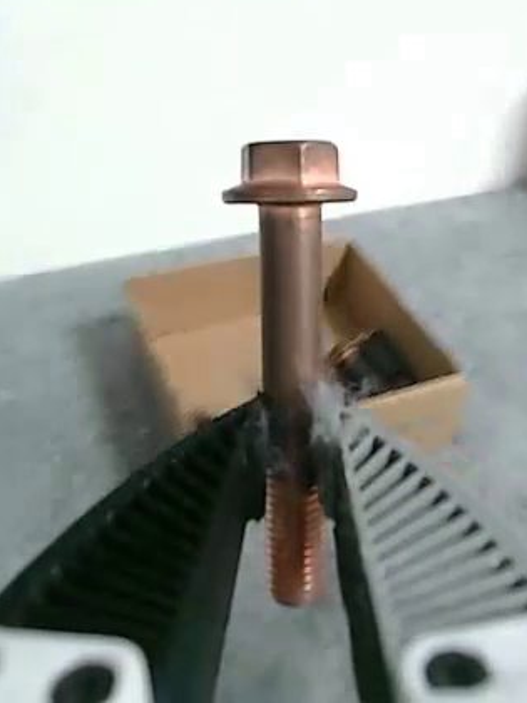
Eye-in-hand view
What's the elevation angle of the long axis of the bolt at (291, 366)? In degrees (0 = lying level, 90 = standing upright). 59 degrees
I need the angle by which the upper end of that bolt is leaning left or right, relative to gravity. left by 6 degrees
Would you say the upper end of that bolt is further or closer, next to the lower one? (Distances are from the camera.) closer
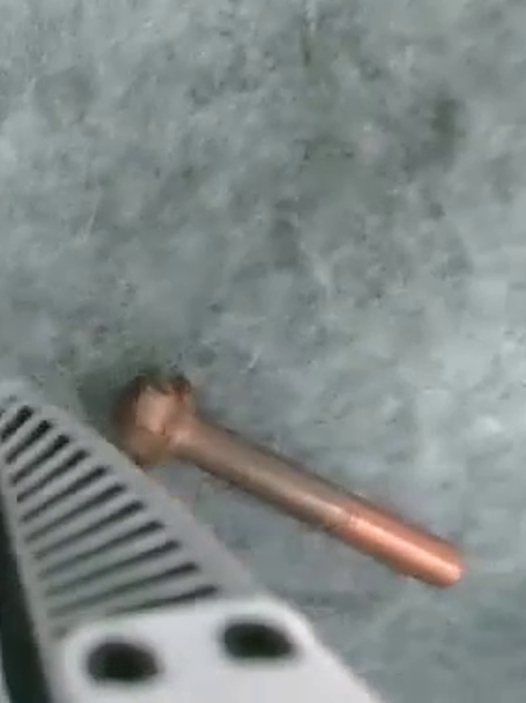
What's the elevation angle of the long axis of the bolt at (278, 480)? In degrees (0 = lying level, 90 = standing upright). 2 degrees
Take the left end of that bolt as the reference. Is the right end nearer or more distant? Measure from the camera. more distant
